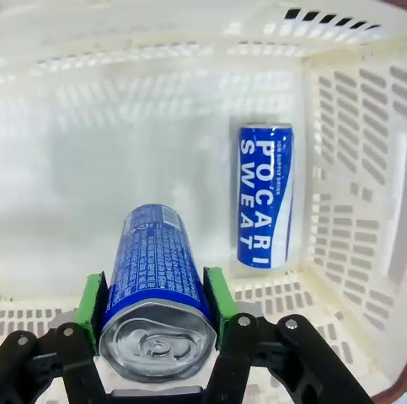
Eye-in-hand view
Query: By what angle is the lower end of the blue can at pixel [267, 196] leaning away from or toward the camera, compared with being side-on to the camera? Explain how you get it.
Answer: Ends: lower [261, 268]; upper [268, 124]
Axis, upper to lower (right, down, forward): (0.00, 0.97, 0.26)
Result: 14° away
